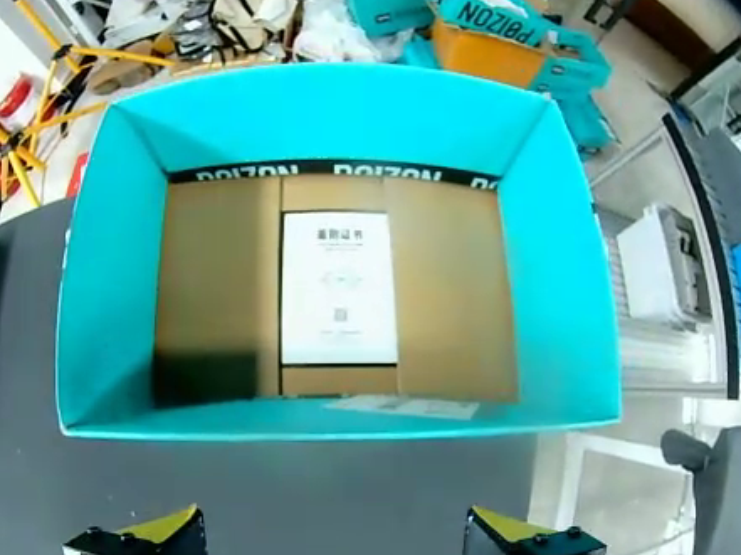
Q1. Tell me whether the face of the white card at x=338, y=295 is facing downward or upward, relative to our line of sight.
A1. Upward

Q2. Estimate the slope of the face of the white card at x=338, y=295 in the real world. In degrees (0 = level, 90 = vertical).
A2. 1 degree

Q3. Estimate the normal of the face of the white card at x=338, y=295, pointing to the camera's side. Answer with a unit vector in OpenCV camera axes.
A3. (0.10, -0.30, -0.95)

